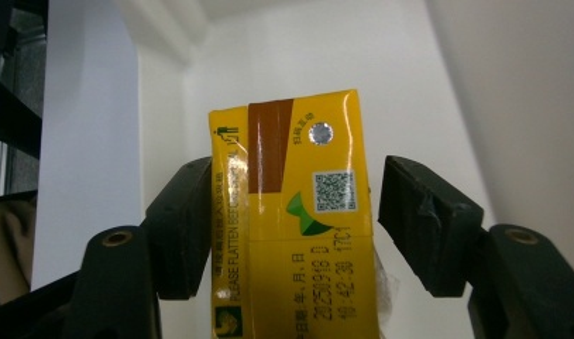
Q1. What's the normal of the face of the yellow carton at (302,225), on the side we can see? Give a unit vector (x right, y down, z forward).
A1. [-0.15, -0.20, -0.97]

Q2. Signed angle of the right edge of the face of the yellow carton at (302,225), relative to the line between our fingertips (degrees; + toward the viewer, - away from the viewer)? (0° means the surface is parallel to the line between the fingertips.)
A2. 10

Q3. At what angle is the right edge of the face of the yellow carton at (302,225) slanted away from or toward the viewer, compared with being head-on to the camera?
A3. 6° toward

